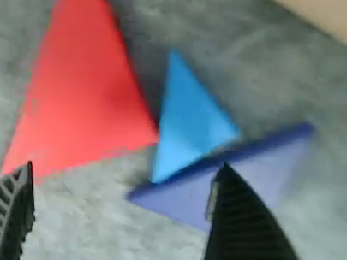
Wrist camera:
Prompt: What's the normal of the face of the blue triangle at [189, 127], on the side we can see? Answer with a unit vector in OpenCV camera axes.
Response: (-0.10, 0.30, -0.95)

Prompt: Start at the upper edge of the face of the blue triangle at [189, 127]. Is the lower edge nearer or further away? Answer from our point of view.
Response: further away

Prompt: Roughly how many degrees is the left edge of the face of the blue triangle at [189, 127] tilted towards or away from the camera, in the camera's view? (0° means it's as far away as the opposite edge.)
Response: away by 4 degrees

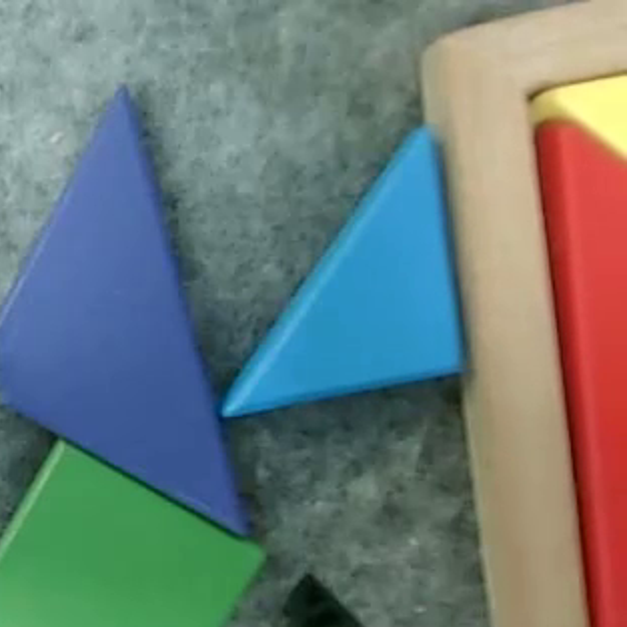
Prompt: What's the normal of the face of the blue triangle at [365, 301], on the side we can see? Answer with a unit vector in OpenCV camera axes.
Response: (0.30, -0.08, -0.95)

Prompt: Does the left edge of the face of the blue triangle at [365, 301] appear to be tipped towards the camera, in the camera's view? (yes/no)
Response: yes

